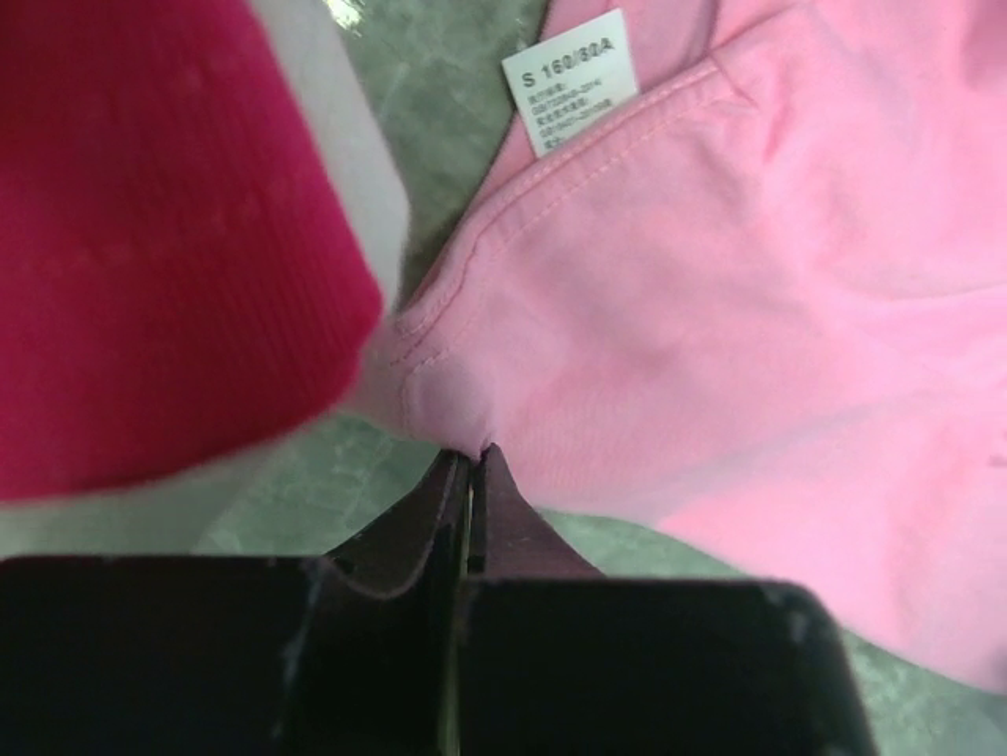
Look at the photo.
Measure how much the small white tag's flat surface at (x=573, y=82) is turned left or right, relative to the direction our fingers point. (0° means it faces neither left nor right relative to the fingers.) right by 19 degrees
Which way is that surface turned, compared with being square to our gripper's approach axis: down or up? up
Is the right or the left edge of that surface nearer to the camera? left
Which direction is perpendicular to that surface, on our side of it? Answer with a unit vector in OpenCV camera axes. x=0.30, y=0.46, z=-0.83
